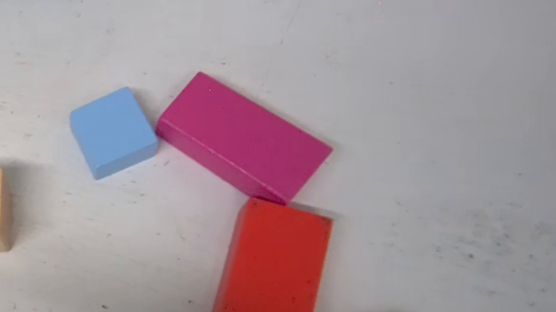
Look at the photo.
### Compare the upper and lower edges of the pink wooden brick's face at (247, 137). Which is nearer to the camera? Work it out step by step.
Normal (right, down, forward): (0.29, -0.44, -0.85)
Result: the lower edge

